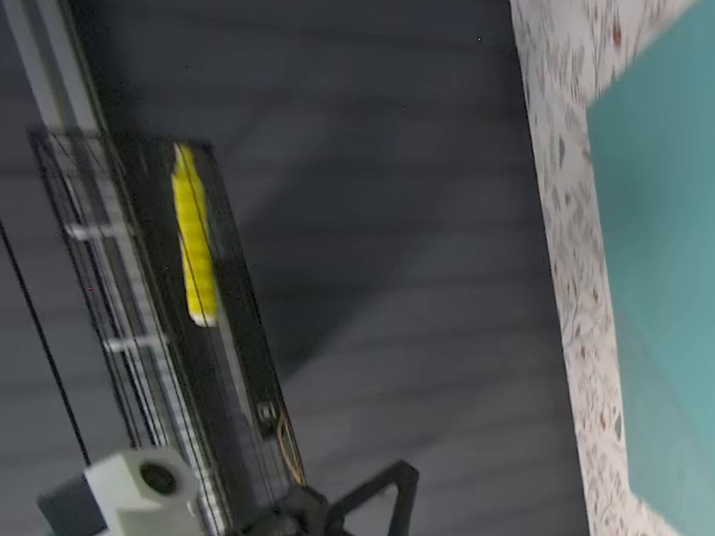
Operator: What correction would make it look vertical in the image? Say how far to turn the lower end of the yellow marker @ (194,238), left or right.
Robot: turn it 7 degrees left
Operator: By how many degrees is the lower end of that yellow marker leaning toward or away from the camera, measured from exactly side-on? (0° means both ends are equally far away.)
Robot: 5 degrees toward the camera
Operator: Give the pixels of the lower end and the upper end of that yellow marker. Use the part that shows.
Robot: (205,326) and (182,144)
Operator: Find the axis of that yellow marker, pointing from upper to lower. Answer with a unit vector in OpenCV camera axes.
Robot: (0.01, 1.00, -0.07)
